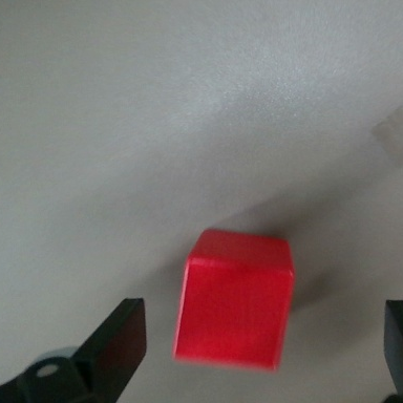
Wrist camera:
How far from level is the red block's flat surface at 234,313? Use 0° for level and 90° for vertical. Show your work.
Normal (right, down, forward): [-0.14, 0.19, -0.97]
Up: [-0.15, 0.19, -0.97]
Result: 1°
